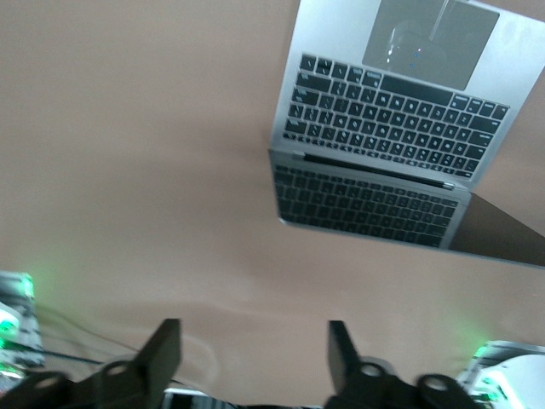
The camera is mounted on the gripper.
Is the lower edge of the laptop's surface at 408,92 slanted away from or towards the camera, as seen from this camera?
Away
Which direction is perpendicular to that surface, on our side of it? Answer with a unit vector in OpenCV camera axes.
[0.06, 0.47, -0.88]
